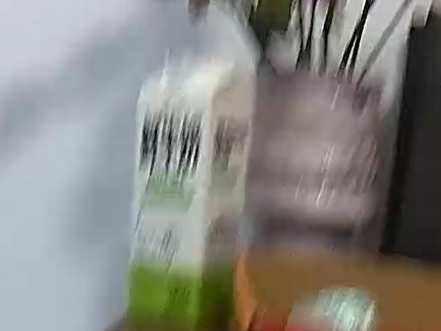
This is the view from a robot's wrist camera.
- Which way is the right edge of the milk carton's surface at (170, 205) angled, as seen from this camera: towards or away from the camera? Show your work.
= Normal (right, down, forward): [-0.46, 0.00, -0.89]
Result: towards
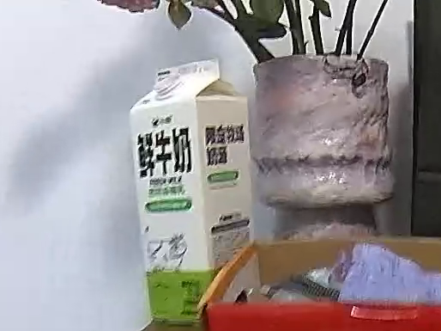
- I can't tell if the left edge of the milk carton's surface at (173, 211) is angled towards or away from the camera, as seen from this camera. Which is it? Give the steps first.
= Normal (right, down, forward): [-0.59, 0.06, -0.81]
Result: away
